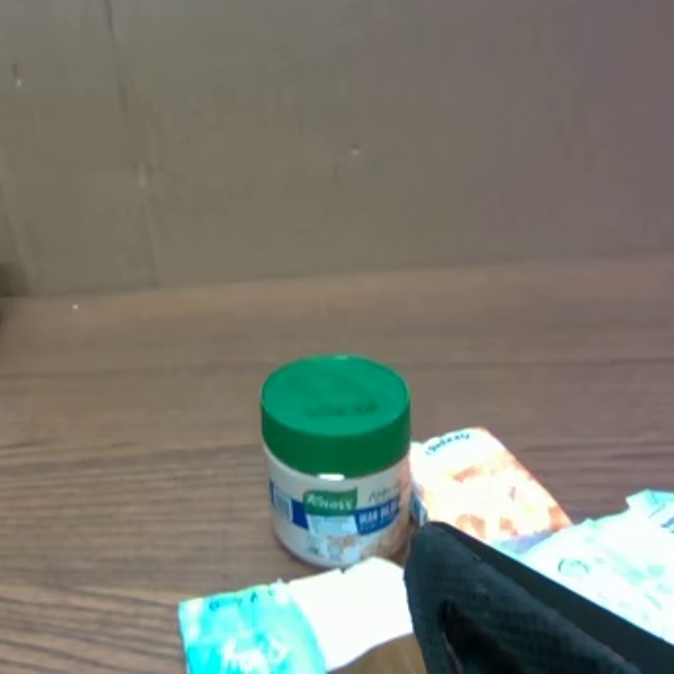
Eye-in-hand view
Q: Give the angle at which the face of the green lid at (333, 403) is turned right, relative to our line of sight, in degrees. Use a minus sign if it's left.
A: -3
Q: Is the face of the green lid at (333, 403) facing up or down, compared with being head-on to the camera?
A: up
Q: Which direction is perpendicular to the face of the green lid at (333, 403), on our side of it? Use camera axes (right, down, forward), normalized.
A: [-0.04, -0.85, -0.53]
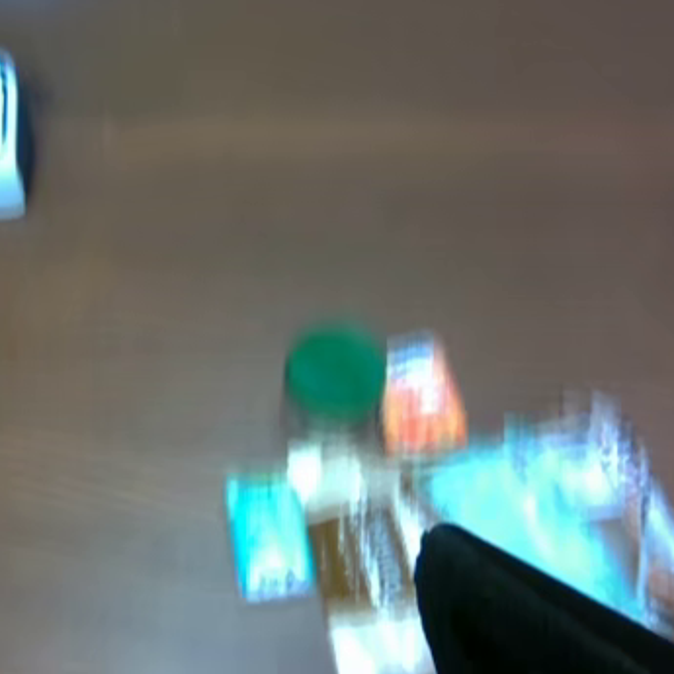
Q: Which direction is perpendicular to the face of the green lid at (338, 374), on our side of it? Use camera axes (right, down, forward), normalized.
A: [0.09, -0.40, -0.91]
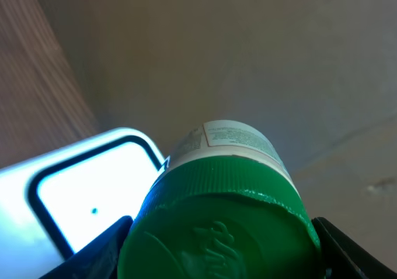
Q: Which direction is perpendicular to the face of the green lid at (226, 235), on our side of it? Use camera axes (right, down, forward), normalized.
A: [-0.06, 0.21, -0.98]
